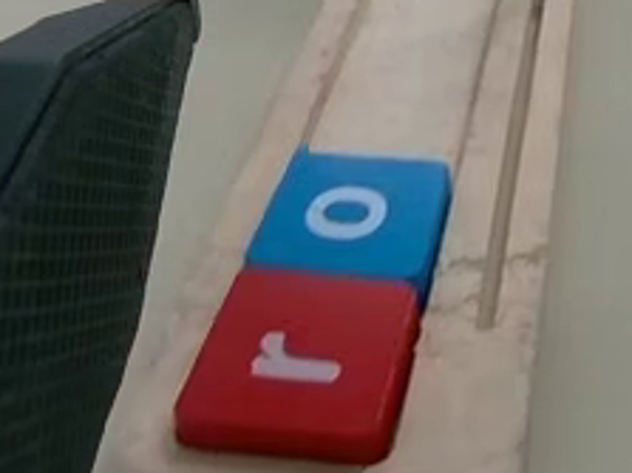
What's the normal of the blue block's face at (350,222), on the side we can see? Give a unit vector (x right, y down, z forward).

[-0.12, -0.74, -0.67]

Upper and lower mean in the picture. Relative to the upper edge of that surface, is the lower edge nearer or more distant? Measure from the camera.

Nearer.

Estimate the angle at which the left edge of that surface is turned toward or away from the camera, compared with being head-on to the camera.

9° away.

